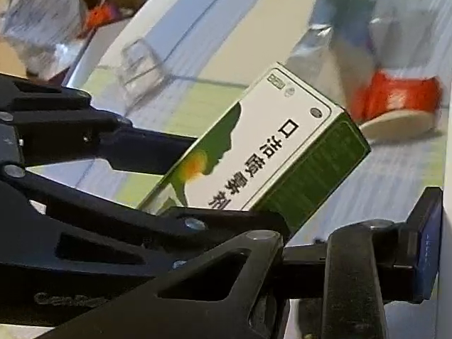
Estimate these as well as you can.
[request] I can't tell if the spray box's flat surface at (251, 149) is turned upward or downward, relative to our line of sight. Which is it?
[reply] up
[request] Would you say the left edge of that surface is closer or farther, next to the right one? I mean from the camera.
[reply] farther
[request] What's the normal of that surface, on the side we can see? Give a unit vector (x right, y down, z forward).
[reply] (-0.55, -0.49, -0.67)
